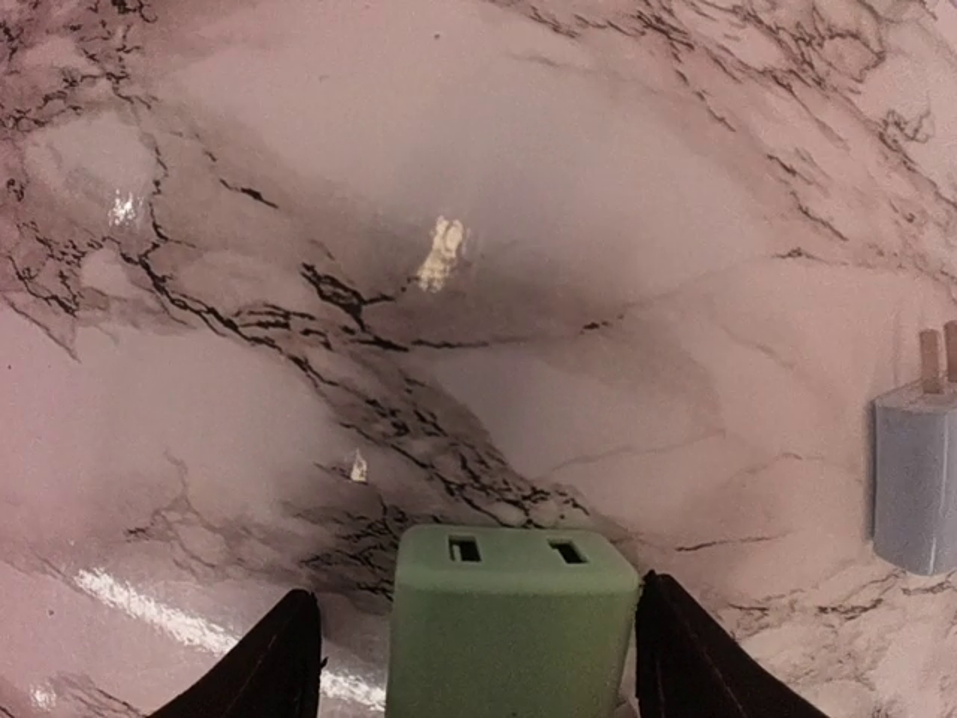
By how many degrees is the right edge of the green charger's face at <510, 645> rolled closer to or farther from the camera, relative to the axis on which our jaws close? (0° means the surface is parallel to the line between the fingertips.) 3 degrees farther from the camera.
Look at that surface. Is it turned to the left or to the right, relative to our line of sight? To the right.
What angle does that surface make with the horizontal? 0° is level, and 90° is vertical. 4 degrees.
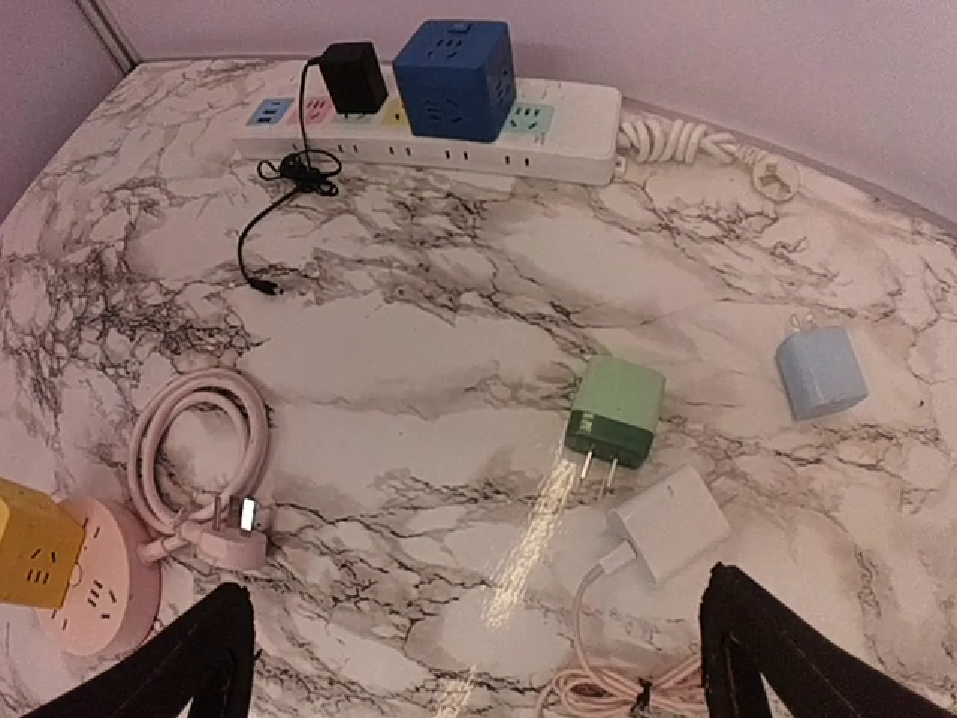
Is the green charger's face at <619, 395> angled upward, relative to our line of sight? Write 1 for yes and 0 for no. 1
